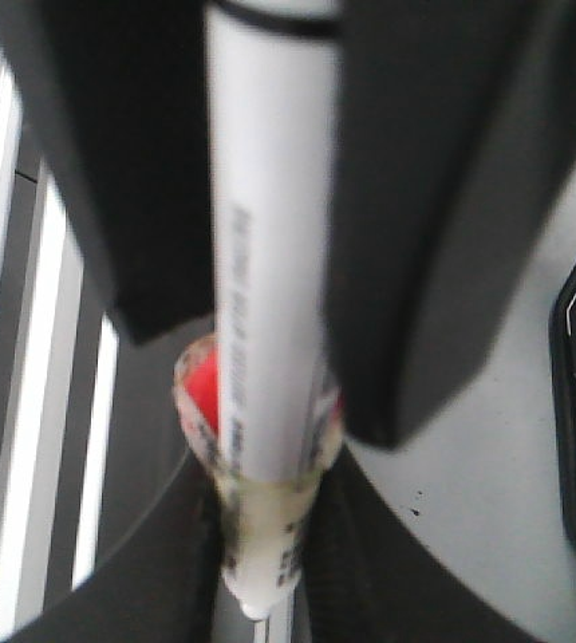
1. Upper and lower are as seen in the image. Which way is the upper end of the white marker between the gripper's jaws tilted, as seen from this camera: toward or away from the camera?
Toward
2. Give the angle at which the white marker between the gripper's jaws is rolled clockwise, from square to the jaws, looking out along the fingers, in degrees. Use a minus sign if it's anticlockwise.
-3
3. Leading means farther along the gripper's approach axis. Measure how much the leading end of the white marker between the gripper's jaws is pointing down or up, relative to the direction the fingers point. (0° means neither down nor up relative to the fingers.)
65° down
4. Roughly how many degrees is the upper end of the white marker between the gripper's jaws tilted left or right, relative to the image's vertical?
1° left
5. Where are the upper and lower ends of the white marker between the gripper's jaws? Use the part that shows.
x=267, y=0 and x=273, y=618
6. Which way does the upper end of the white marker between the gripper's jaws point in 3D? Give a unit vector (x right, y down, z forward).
x=0.01, y=-0.68, z=-0.74
